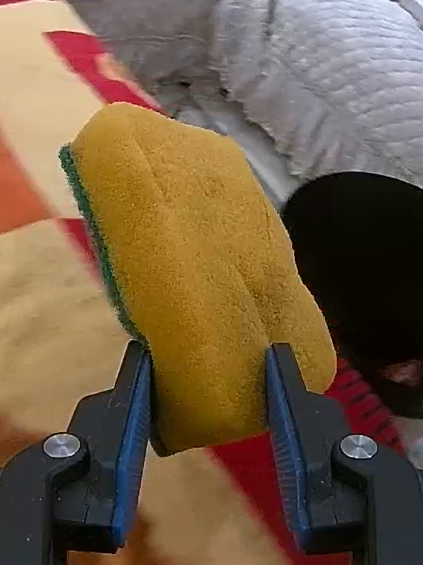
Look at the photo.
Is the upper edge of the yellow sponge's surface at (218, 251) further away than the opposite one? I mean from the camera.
yes
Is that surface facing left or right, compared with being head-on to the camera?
right
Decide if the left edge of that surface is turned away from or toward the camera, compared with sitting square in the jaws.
toward the camera
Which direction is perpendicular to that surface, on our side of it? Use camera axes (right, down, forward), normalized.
[0.63, -0.40, -0.67]
